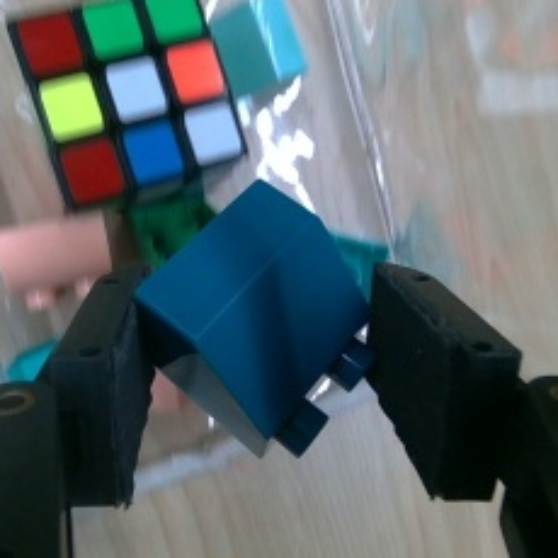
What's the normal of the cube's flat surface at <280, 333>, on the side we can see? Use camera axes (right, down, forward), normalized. x=0.56, y=0.17, z=-0.81
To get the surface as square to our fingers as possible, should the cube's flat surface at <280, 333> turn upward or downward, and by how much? turn it down by 8 deg
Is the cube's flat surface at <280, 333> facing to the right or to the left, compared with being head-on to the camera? right
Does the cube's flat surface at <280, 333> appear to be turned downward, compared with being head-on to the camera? yep
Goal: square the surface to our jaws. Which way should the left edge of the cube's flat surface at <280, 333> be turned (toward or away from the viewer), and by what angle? turn it away from the viewer by 27 deg
